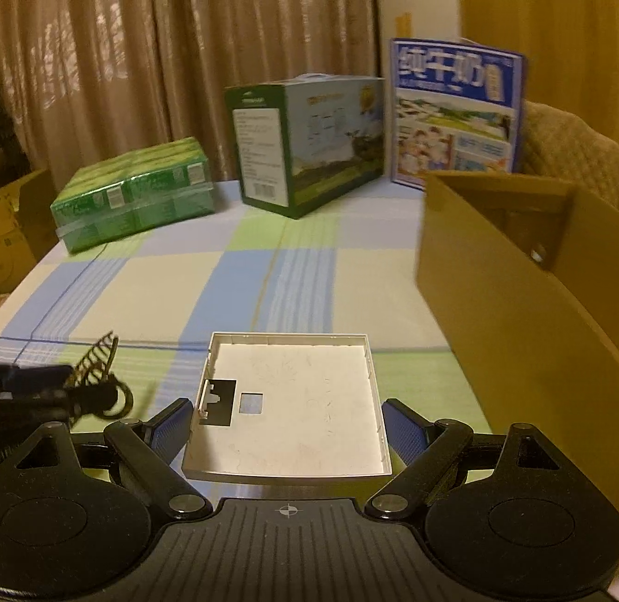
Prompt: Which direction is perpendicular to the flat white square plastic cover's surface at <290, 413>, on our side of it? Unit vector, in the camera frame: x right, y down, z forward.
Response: [0.05, -0.77, -0.64]

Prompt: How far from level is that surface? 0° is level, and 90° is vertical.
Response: 5 degrees

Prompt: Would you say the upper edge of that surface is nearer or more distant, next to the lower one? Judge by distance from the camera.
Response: more distant

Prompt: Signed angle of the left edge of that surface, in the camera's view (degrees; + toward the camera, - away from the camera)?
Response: 1

